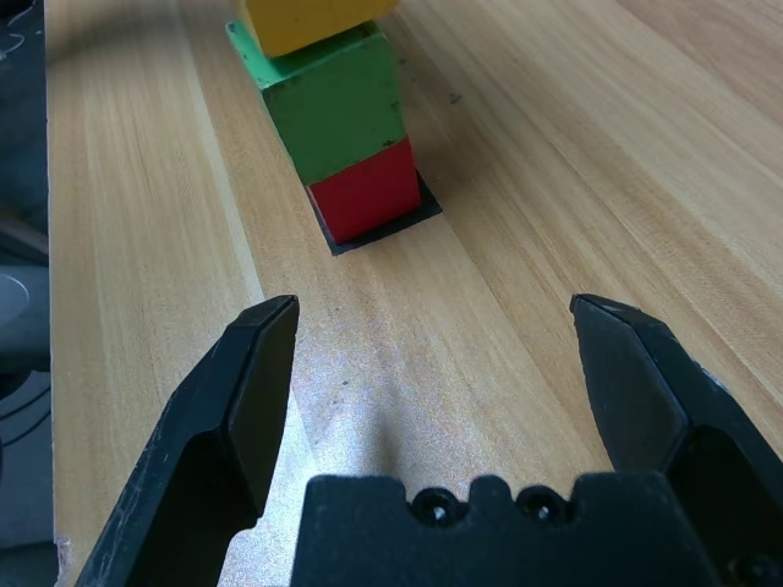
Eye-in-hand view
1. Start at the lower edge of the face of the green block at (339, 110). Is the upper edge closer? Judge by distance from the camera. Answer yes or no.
Yes.
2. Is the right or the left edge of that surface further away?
Right.
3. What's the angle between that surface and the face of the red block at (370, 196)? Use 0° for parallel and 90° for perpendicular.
1°.
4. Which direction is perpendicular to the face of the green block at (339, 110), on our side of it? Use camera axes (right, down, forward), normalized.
(0.41, 0.75, -0.52)
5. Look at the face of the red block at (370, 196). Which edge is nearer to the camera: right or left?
Left.
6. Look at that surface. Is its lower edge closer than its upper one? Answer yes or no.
No.
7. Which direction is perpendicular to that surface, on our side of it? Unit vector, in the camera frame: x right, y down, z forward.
(0.40, 0.75, -0.53)
